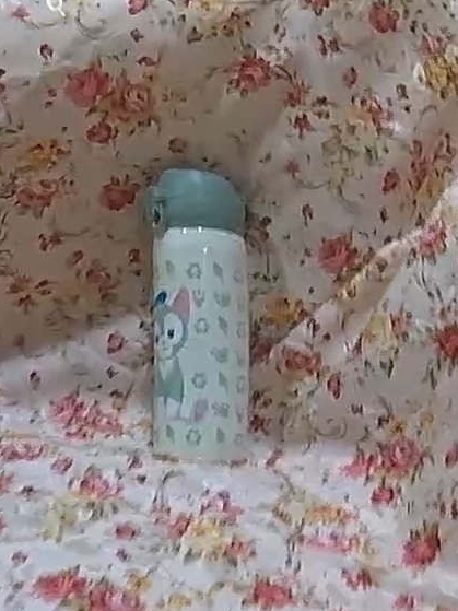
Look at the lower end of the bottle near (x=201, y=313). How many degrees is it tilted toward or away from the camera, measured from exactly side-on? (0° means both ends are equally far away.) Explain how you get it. Ends: lower (x=200, y=459); upper (x=193, y=169)
Axis, upper to lower (right, down, forward): x=-0.02, y=0.99, z=-0.10
Result: toward the camera by 5°
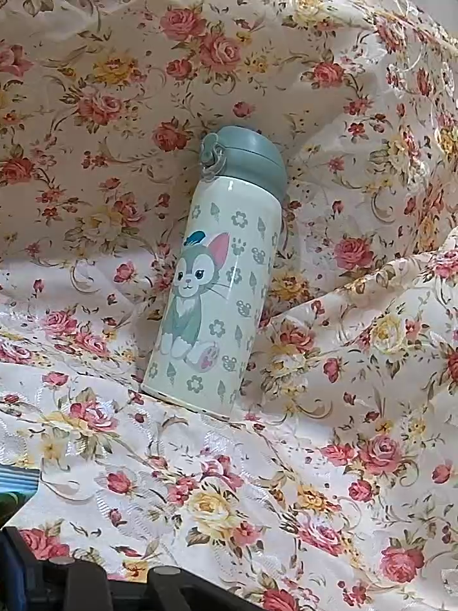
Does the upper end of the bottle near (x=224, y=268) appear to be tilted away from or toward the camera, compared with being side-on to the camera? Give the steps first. Ends: upper (x=248, y=128); lower (x=186, y=407)
Axis, lower to upper (right, down, forward): x=0.27, y=-0.95, z=0.13
Result: away from the camera
